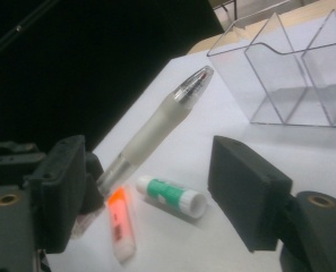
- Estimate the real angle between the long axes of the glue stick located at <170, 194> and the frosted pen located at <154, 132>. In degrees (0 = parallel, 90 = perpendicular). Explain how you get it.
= Ends: left <137, 180>; right <205, 209>
Axis, right to left (right, down, forward): [-0.65, -0.08, 0.75]
Other ends: upper <210, 68>; lower <101, 192>
Other axis, lower to upper: [0.63, -0.68, -0.37]
Result: 51 deg
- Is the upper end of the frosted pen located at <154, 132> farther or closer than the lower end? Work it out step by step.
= Ends: upper <210, 68>; lower <101, 192>
Axis, lower to upper (right, down, forward): [0.63, -0.68, -0.37]
Result: Closer
